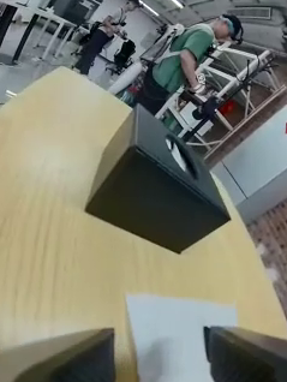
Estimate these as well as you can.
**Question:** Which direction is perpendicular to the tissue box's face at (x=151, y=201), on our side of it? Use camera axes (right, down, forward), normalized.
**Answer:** [0.05, 0.56, -0.83]

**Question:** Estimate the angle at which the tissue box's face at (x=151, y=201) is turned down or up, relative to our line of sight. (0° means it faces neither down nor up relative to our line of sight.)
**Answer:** 37 deg down

